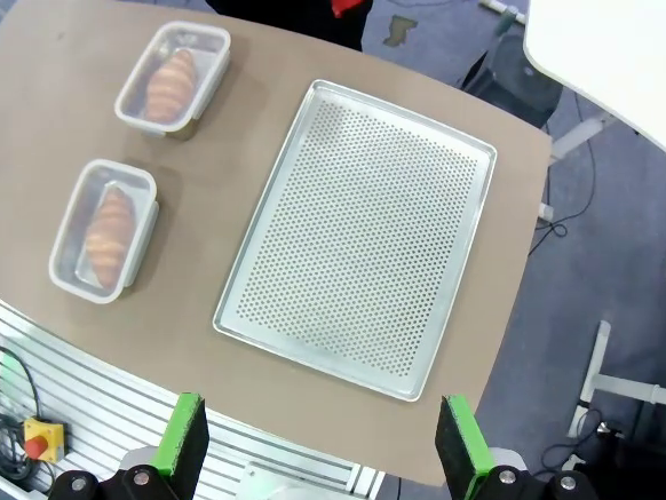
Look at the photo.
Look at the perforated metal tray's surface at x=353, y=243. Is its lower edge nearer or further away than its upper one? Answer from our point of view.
nearer
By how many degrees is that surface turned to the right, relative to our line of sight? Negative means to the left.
6
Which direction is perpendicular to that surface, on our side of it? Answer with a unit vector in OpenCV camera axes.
(0.05, -0.15, -0.99)
